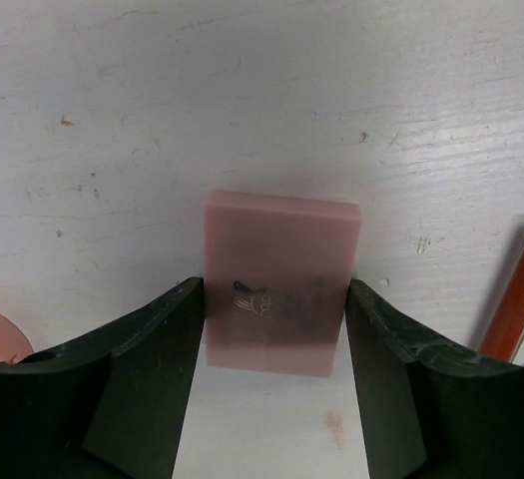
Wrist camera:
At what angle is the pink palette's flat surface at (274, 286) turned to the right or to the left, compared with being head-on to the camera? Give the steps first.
Normal (right, down, forward): [-0.12, 0.48, -0.87]
Result: 6° left
